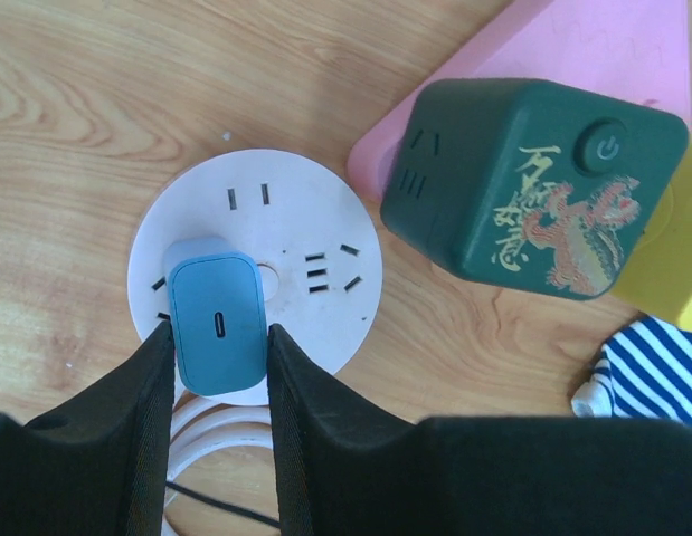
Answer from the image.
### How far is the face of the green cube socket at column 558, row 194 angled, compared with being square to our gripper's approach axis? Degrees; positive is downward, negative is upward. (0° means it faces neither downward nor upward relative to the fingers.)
-30

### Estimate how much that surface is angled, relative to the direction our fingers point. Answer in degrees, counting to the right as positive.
7

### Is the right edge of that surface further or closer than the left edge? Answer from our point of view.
Further.

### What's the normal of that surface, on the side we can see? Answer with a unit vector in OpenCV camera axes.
(0.32, 0.33, -0.89)

